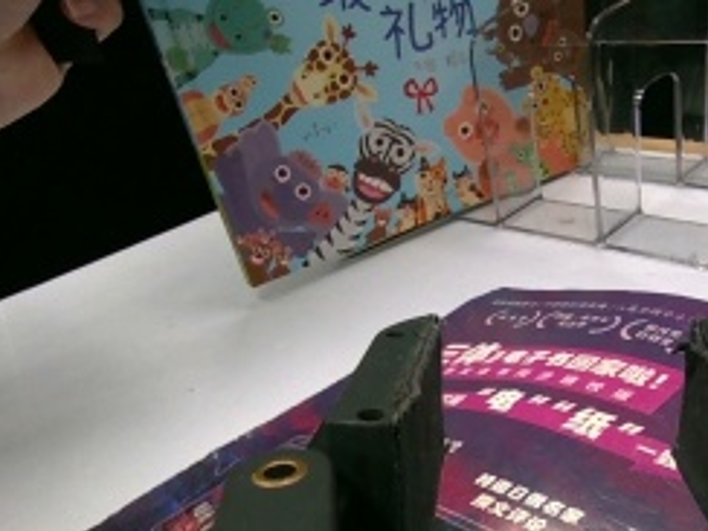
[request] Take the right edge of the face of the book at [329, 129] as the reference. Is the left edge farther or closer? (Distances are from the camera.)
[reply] closer
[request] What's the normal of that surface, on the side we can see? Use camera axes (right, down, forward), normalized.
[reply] (0.41, 0.23, -0.89)
